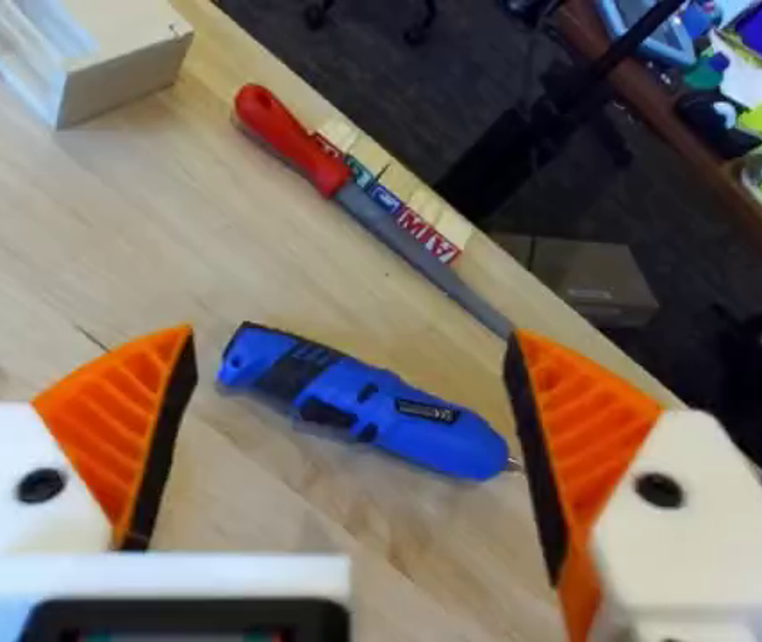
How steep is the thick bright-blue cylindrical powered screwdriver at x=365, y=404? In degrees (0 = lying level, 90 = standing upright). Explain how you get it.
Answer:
Ends: left x=227, y=345; right x=510, y=466
Axis, right to left (right, down, forward): x=-0.87, y=-0.40, z=-0.28
Up: x=0.52, y=-0.44, z=-0.73
Result: 4°
